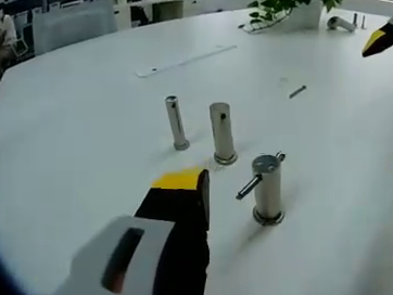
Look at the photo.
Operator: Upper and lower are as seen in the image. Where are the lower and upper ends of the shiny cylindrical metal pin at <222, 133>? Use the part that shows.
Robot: <226, 164> and <219, 102>
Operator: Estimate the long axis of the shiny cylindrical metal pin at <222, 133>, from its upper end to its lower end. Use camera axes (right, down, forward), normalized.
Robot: x=0.15, y=0.75, z=0.64
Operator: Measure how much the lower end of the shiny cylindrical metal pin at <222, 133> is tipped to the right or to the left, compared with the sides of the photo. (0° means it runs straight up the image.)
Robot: 7 degrees to the right
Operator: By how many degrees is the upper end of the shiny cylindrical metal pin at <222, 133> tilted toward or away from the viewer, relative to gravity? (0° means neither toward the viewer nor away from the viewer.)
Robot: 1 degree toward the viewer
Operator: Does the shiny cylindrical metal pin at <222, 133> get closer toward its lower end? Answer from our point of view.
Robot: no
